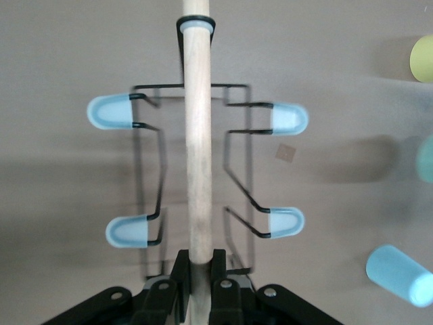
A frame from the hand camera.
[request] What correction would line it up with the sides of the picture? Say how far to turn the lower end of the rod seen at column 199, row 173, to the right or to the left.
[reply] Turn it 1° to the left.
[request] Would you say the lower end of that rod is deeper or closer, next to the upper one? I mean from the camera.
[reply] Deeper.
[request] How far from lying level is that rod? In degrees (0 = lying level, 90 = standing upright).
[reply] 1°.
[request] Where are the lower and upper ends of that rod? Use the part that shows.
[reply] column 201, row 324 and column 198, row 27
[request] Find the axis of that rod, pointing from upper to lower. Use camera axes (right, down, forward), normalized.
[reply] x=0.00, y=0.99, z=0.13
